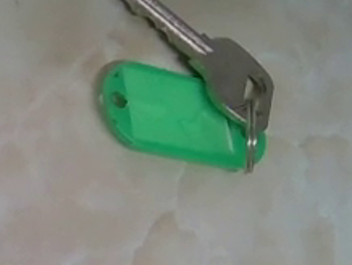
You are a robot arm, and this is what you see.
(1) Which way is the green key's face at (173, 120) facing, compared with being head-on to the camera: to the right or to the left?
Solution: right
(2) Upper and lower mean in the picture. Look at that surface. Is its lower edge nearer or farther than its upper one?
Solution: nearer
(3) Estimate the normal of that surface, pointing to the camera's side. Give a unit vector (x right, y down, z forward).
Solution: (0.69, -0.38, -0.61)
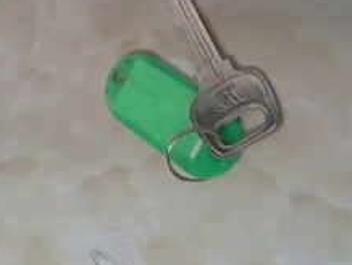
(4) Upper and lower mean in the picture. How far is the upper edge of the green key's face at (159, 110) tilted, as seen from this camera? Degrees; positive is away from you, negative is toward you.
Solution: -2
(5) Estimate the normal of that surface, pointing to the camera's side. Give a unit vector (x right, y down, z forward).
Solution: (-0.46, 0.06, -0.89)
